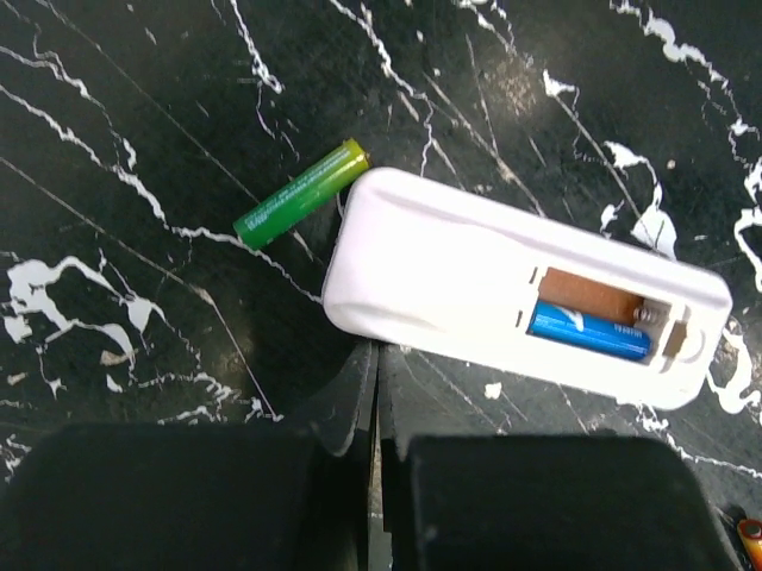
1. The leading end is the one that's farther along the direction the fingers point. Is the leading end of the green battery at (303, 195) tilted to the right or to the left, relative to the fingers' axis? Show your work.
Ends: right (364, 150); left (242, 240)
Axis, left to right (right, down, forward): (0.82, -0.57, -0.10)
Fingers: (0.01, -0.76, 0.66)
Result: To the right
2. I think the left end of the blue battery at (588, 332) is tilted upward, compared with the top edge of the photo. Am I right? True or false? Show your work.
Ends: left (532, 315); right (649, 350)
Result: True
